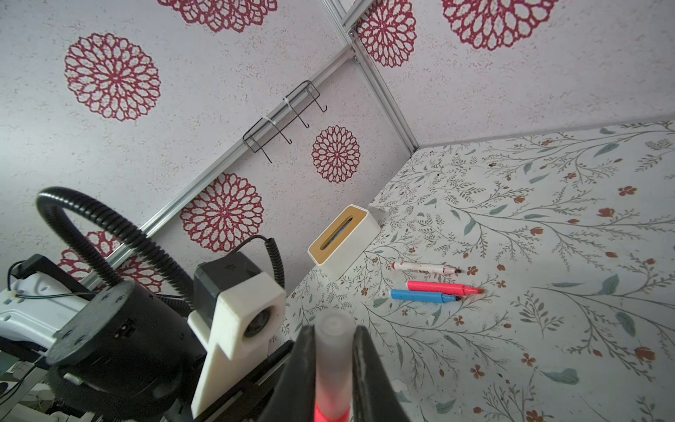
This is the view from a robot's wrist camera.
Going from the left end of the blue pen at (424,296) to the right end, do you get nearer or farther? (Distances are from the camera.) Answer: Nearer
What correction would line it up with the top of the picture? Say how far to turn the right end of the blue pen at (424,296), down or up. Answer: Turn it up by 4 deg
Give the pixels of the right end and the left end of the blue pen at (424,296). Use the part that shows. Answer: (461,299) and (390,294)
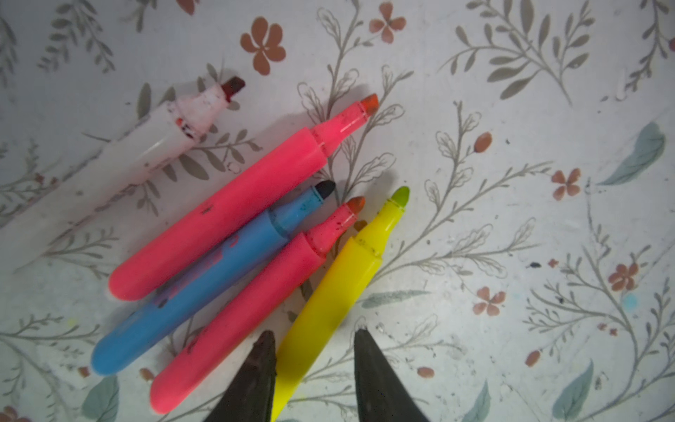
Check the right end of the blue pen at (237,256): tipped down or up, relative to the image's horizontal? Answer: Up
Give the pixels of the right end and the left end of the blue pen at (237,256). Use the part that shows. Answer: (333,181) and (93,369)
